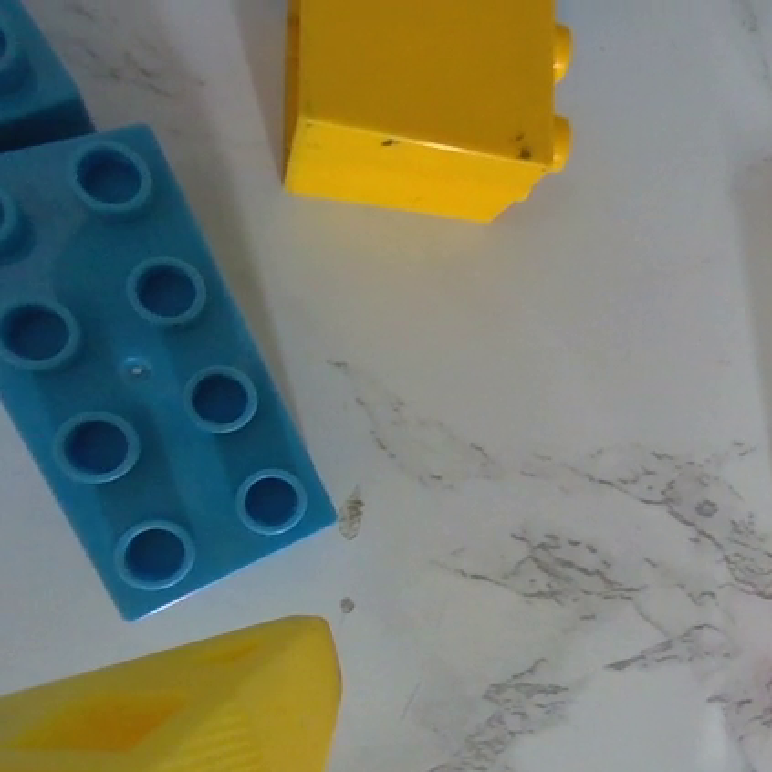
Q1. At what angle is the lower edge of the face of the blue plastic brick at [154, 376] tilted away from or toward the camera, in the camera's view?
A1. toward by 7 degrees

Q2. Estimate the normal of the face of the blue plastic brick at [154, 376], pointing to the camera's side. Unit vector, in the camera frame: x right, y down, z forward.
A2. [0.24, -0.11, -0.96]

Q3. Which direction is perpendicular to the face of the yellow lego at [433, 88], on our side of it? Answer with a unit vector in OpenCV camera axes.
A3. [0.19, -0.08, -0.98]

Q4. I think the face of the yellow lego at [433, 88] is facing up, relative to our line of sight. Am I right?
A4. yes

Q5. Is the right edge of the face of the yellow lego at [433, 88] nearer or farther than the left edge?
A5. farther

